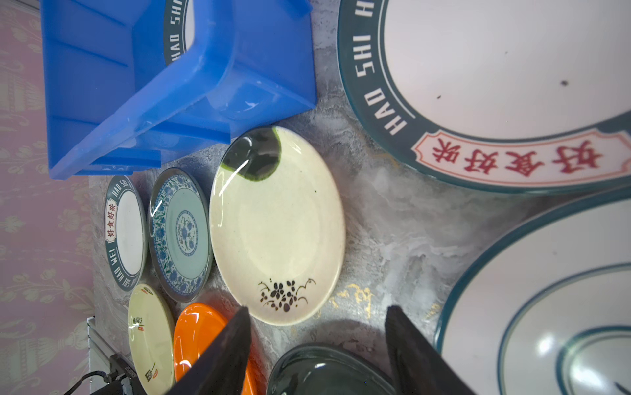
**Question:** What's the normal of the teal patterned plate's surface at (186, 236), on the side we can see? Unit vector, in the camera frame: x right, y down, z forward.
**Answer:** x=-0.52, y=0.03, z=-0.85

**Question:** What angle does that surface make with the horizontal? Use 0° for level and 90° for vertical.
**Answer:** 2 degrees

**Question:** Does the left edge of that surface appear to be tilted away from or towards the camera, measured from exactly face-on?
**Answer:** away

